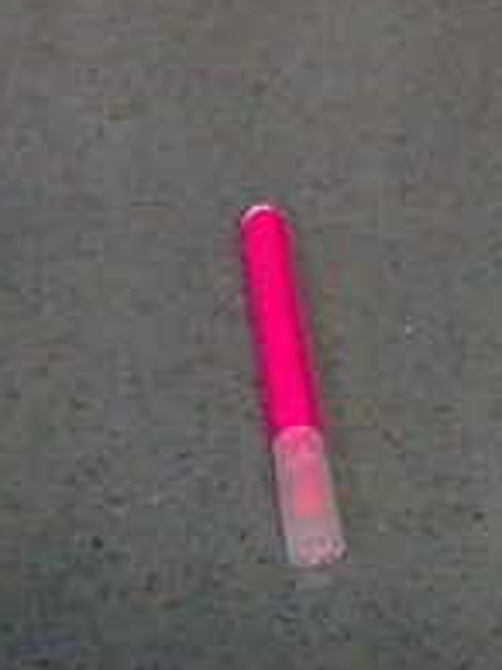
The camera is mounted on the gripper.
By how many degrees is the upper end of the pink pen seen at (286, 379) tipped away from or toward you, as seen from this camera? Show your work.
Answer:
Ends: upper (257, 205); lower (317, 565)
Axis, lower to upper (right, down, forward): (-0.11, -0.74, 0.66)
Result: Away by 40°
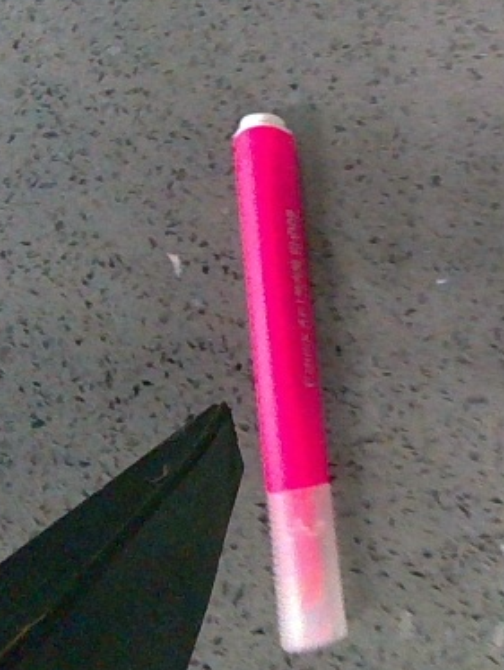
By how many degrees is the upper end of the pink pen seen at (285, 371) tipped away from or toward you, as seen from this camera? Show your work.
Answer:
Ends: upper (259, 115); lower (316, 648)
Axis, lower to upper (right, down, forward): (-0.10, -0.98, 0.16)
Result: Away by 7°
